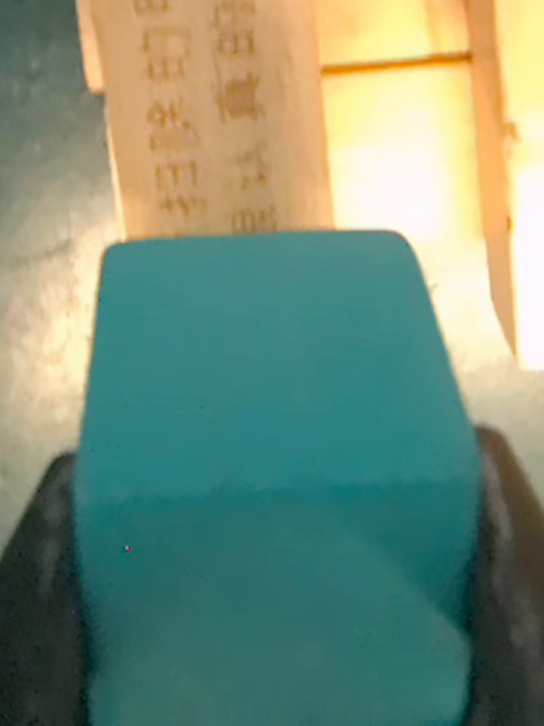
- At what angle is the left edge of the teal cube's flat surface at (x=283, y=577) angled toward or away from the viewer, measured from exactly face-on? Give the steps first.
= Normal (right, down, forward): x=0.08, y=0.49, z=-0.87
Result: Toward by 7°
